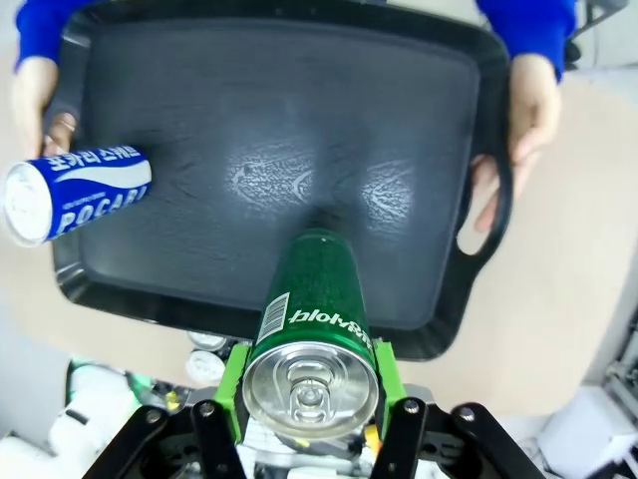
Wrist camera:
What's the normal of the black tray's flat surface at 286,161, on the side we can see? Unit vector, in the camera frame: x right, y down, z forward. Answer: (-0.04, 0.28, -0.96)
